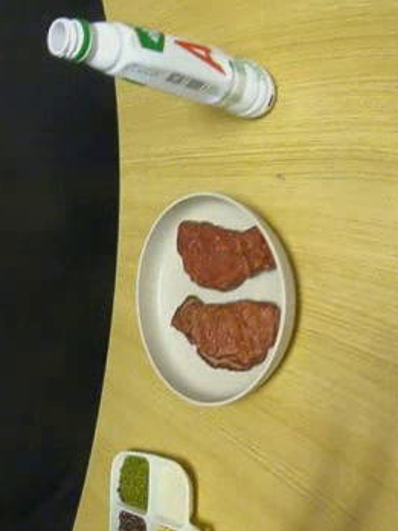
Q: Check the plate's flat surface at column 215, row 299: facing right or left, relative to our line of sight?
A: Left.
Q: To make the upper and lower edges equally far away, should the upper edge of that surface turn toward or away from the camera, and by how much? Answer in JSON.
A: {"turn": "away", "degrees": 6}
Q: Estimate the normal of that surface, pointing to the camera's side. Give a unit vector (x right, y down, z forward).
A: (-0.77, 0.04, -0.64)
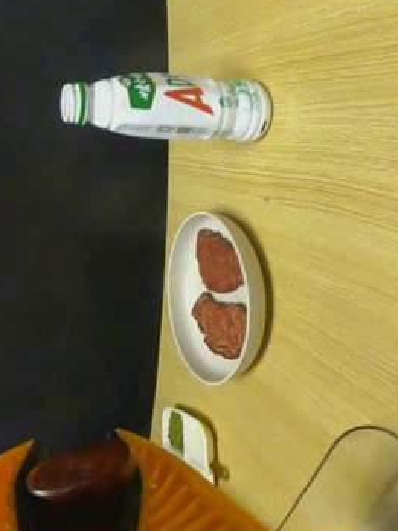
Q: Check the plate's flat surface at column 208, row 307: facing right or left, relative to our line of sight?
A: Left.
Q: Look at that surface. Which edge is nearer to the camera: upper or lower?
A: Upper.
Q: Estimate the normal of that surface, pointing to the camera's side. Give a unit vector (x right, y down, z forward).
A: (-0.91, 0.08, -0.42)
